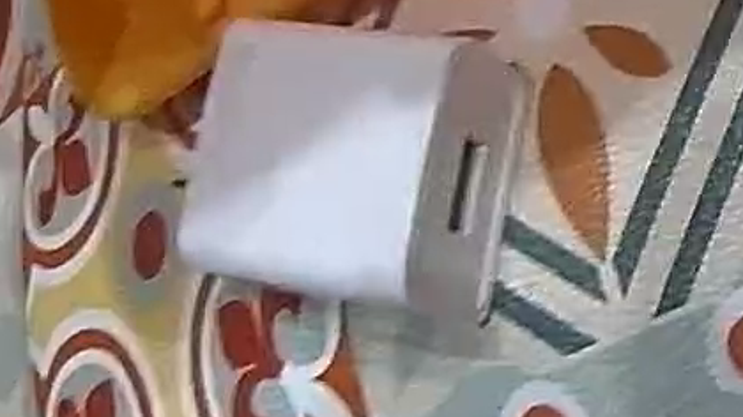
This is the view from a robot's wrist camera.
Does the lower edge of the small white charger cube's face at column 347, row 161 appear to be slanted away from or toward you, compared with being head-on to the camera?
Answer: Toward.
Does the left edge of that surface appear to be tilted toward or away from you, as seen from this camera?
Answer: Away.
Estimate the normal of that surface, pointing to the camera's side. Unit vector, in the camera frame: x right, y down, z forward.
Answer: (-0.61, -0.20, -0.77)
